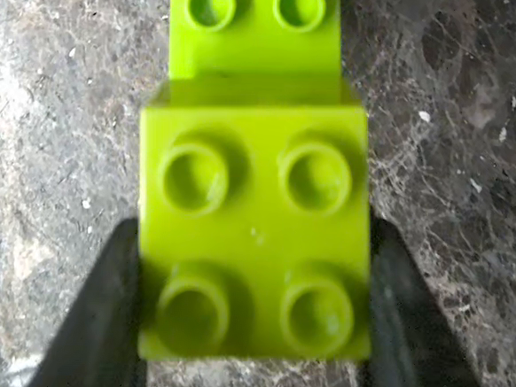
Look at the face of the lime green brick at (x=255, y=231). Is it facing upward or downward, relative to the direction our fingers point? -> upward
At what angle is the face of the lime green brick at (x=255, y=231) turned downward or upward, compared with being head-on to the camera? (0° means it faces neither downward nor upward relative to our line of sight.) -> 16 degrees downward
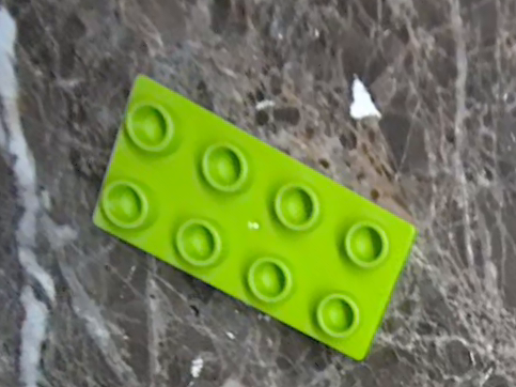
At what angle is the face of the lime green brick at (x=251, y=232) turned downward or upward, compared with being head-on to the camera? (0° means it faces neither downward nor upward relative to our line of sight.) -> 1 degree upward
